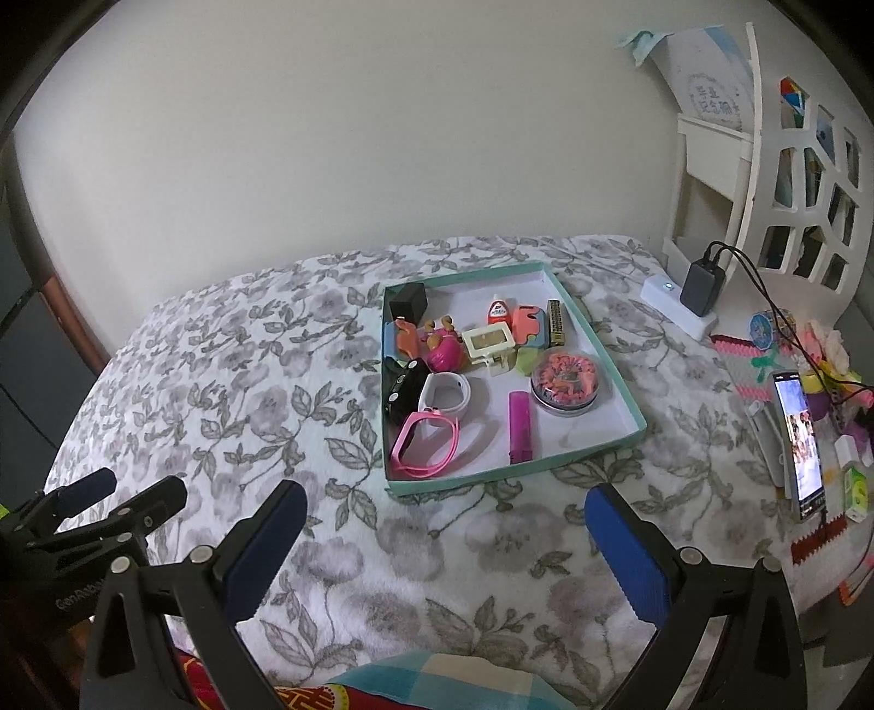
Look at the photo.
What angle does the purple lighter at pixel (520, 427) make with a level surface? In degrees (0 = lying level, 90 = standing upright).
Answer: 0 degrees
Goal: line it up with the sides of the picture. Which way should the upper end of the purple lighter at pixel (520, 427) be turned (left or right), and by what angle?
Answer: Turn it right by 2 degrees
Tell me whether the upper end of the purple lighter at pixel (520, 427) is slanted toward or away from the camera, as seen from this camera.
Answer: Away
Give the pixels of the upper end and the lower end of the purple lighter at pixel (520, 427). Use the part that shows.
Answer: (518, 390) and (521, 463)
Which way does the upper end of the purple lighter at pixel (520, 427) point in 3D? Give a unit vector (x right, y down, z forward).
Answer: [0.11, -0.70, 0.71]
